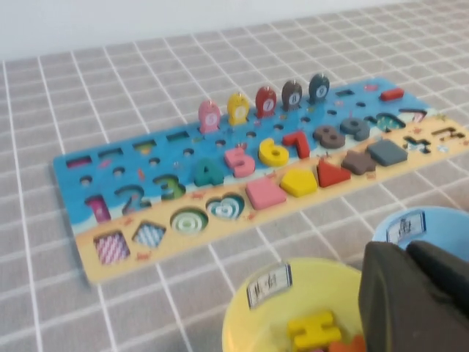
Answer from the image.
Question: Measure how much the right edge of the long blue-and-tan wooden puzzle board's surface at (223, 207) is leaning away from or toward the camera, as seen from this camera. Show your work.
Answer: Normal (right, down, forward): x=0.01, y=-0.76, z=-0.65
Result: 0°

